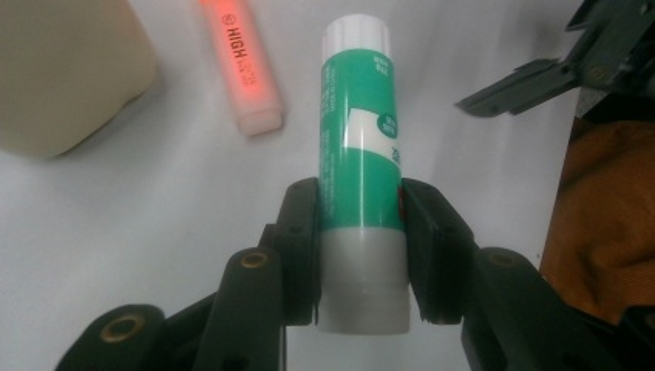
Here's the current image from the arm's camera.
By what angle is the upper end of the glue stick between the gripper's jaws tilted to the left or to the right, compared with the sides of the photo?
Left by 3 deg
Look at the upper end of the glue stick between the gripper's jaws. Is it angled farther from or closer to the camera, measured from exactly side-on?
Farther
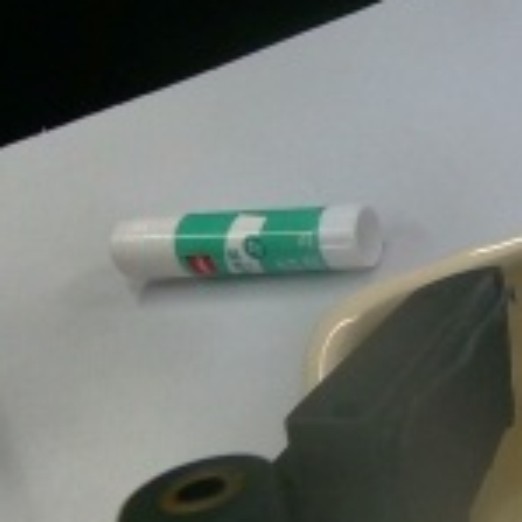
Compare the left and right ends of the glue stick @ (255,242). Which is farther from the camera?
Left
